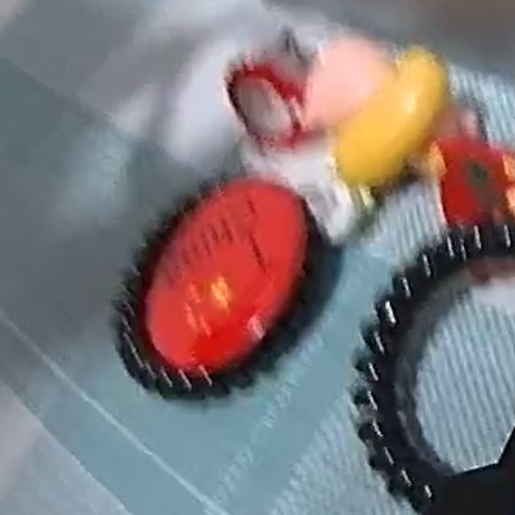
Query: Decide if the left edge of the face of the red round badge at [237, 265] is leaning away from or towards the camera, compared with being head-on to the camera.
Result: Away.
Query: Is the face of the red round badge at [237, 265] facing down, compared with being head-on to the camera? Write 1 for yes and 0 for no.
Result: 0
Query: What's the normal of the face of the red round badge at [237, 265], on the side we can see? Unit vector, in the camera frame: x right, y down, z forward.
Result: (-0.57, -0.49, -0.65)
